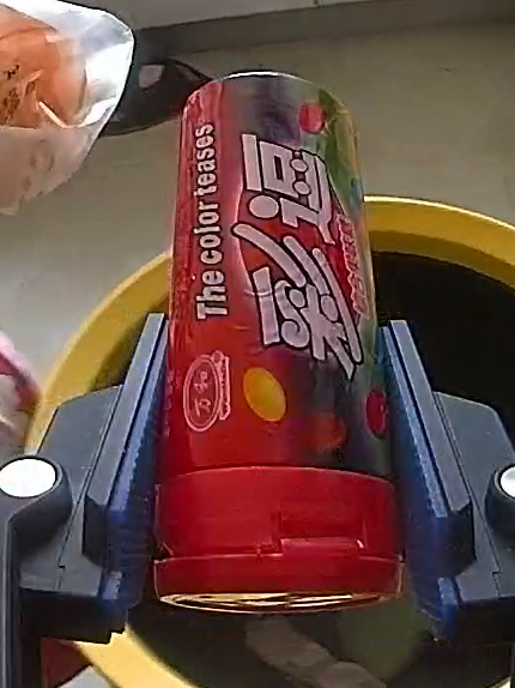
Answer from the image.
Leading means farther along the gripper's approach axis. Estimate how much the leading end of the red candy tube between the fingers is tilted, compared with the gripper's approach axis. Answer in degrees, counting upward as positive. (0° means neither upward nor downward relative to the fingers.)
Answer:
37
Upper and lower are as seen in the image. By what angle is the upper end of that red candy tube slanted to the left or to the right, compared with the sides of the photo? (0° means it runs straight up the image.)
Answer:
Left by 1 degree.
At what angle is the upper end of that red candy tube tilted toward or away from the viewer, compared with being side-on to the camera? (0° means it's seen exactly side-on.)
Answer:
Away by 28 degrees.
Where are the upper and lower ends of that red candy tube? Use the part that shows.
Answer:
(266, 74) and (278, 610)
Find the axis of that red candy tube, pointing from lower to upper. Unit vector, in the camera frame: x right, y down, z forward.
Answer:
(-0.01, -0.91, 0.40)
